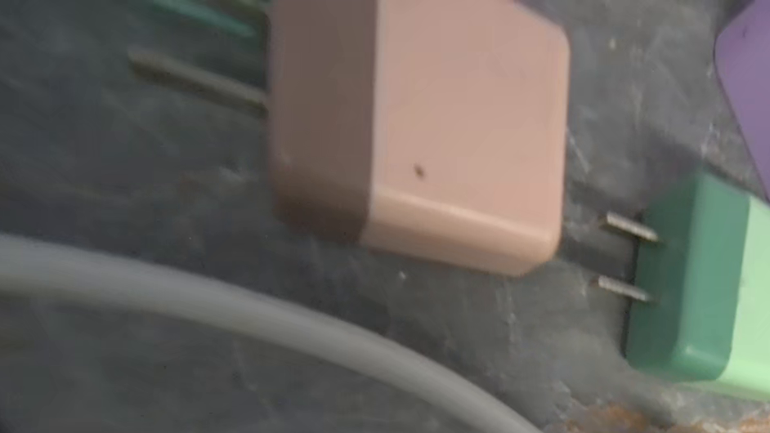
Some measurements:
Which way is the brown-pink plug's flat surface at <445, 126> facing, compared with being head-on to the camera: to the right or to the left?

right

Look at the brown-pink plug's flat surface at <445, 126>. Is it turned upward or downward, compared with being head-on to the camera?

up

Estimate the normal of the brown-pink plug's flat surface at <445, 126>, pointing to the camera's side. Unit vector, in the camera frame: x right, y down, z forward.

[0.20, -0.24, -0.95]

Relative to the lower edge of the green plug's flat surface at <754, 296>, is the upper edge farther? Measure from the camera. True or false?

true

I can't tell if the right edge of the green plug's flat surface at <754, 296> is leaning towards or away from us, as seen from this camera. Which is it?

away

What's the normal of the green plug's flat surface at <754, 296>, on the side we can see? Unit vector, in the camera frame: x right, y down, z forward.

[0.15, -0.25, -0.96]

